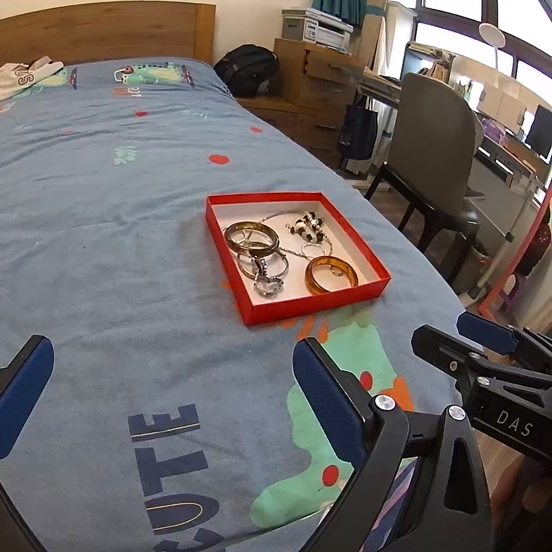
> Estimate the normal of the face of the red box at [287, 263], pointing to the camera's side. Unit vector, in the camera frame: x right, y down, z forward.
[0.25, -0.68, -0.69]
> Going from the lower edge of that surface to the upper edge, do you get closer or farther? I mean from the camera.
farther
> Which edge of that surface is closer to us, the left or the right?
the left edge
